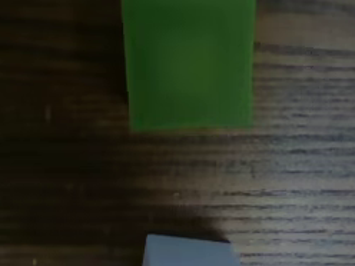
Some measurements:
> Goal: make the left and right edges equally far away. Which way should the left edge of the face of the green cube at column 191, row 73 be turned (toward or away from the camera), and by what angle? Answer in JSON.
{"turn": "away", "degrees": 7}
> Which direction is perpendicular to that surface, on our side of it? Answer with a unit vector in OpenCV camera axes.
x=0.10, y=0.21, z=-0.97
